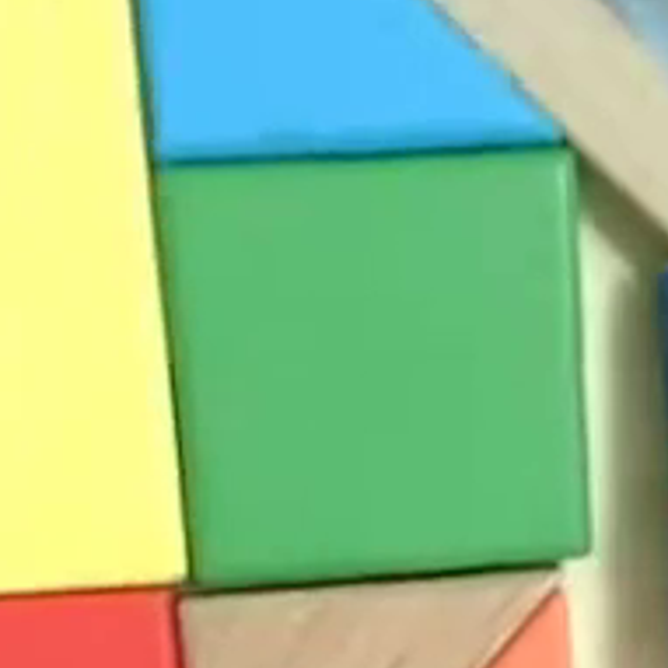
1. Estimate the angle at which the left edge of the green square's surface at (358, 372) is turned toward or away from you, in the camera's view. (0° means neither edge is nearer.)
2 degrees toward
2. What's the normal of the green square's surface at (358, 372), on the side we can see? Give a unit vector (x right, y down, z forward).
(0.01, -0.02, -1.00)
